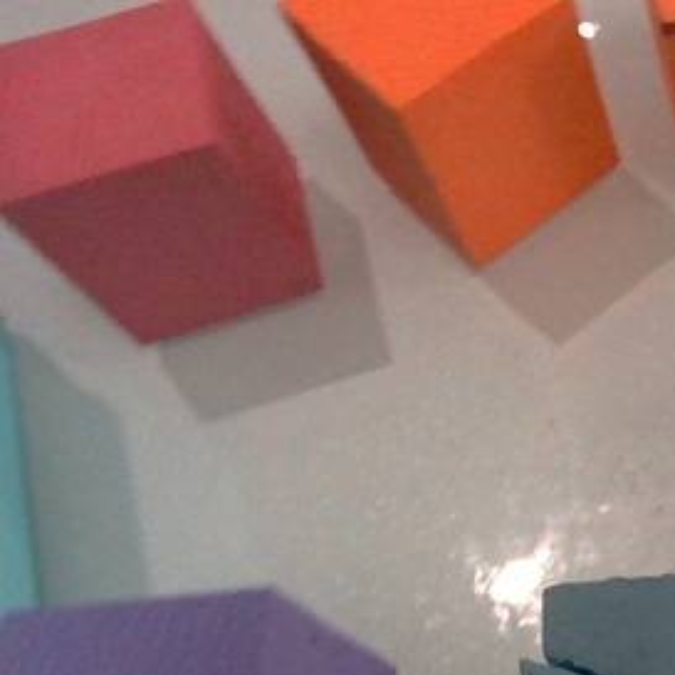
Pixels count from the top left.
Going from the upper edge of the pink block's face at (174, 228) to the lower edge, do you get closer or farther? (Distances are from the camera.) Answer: farther
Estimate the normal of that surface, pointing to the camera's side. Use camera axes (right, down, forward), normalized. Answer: (0.17, 0.76, -0.63)
